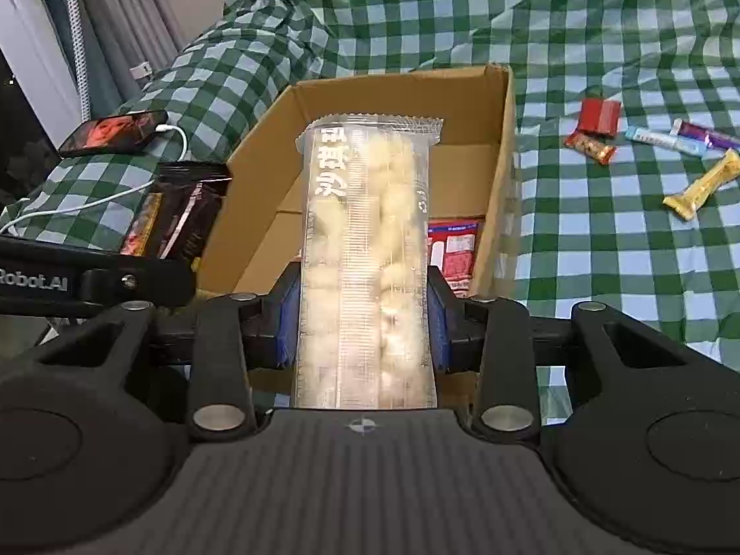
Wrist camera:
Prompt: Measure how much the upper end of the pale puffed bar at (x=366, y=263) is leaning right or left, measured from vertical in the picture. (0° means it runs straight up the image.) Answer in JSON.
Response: {"direction": "right", "degrees": 4}

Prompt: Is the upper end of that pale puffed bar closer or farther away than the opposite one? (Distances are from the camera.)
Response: Farther away.

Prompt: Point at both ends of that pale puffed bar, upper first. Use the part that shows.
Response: (x=375, y=114) and (x=356, y=411)

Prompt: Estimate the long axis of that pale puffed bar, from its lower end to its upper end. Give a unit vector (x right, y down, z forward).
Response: (0.05, -0.93, 0.37)

